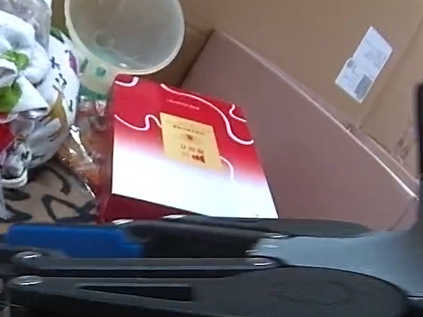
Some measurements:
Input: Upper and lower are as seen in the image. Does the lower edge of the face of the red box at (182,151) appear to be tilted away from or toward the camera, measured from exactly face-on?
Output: Toward.
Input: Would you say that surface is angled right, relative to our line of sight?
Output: Yes.
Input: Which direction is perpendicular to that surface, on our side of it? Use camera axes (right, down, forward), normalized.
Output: [0.37, -0.77, -0.51]
